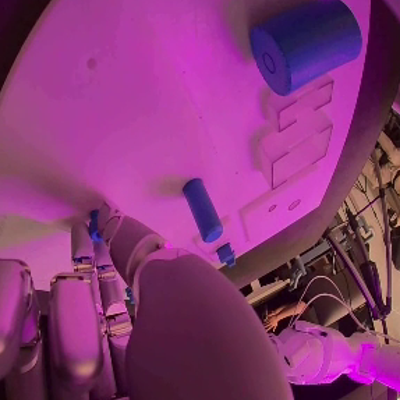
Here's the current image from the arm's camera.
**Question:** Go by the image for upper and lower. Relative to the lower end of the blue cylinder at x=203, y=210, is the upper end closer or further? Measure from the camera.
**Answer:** further

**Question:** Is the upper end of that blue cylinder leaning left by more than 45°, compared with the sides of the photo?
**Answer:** no

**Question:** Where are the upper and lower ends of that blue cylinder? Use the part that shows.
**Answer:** x=189, y=180 and x=215, y=239

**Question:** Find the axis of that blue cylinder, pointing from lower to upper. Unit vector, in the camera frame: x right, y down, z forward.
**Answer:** [-0.39, -0.71, 0.58]

